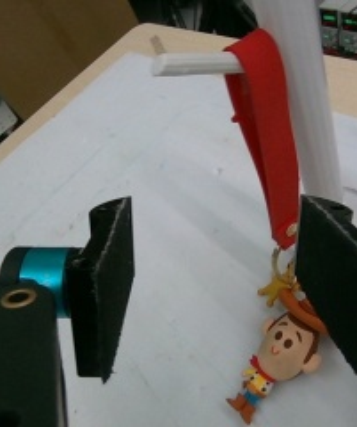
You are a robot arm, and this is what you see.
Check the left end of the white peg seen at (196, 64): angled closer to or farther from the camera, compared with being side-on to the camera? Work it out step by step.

Ends: left (151, 66); right (242, 62)
Axis, right to left (right, down, forward): (-0.79, 0.25, -0.56)
Result: closer

